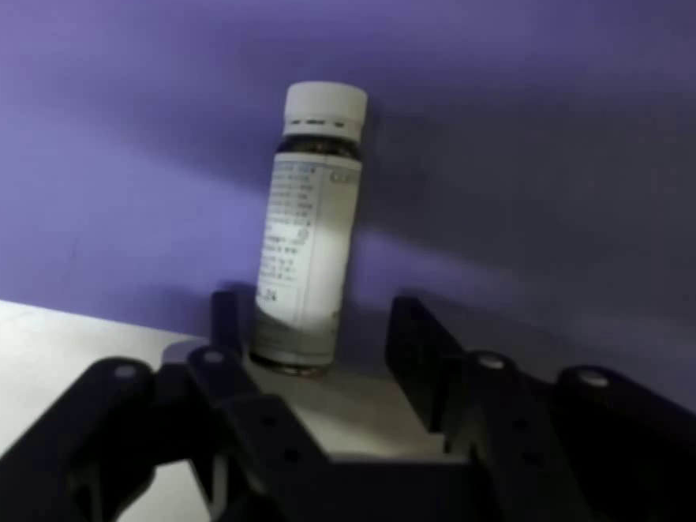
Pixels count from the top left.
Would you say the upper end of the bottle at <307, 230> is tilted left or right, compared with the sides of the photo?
Right

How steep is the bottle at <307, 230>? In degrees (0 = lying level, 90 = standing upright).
3°

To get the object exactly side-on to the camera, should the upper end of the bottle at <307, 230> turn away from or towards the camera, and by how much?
Turn it away from the camera by 4°

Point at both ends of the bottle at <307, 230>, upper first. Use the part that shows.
<329, 82> and <287, 372>

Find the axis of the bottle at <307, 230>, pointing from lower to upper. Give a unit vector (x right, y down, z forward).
x=0.15, y=-0.98, z=-0.10

